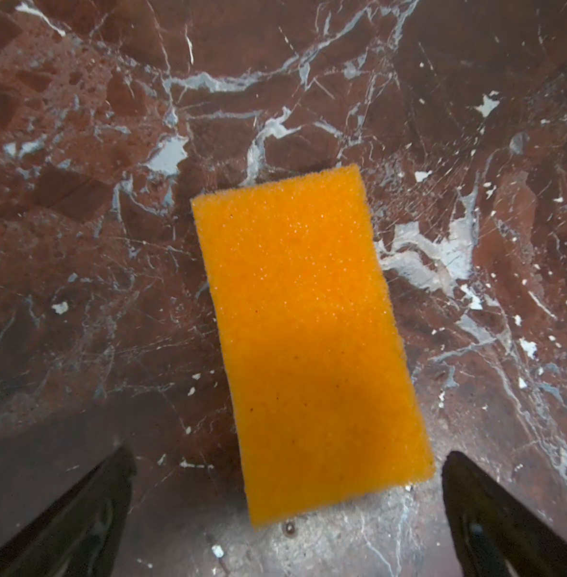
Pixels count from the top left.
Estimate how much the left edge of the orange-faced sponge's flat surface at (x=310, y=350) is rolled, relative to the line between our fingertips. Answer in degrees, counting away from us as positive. -3
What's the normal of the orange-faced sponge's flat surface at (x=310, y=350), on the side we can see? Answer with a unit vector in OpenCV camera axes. (0.05, -0.16, -0.99)
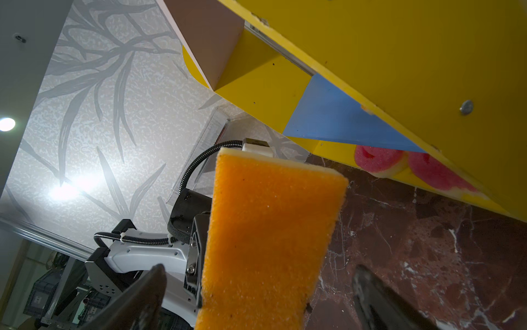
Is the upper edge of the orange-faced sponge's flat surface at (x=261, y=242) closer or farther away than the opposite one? Closer.
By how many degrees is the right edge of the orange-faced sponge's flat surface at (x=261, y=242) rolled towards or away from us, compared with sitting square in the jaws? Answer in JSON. {"direction": "away", "degrees": 2}
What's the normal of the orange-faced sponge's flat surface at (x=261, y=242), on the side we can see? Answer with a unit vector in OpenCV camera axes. (0.07, 0.21, -0.97)
